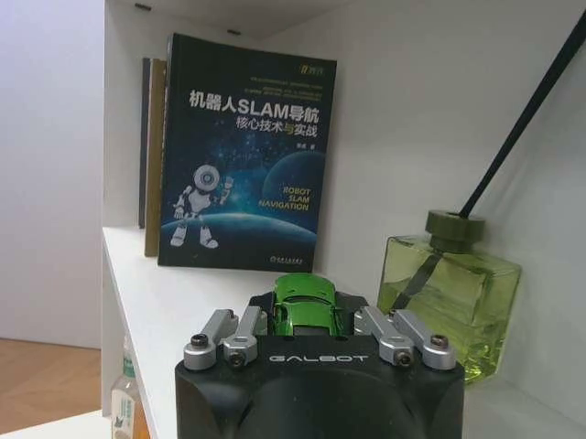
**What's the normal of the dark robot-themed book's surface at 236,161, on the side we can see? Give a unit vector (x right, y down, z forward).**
[0.17, 0.20, -0.96]

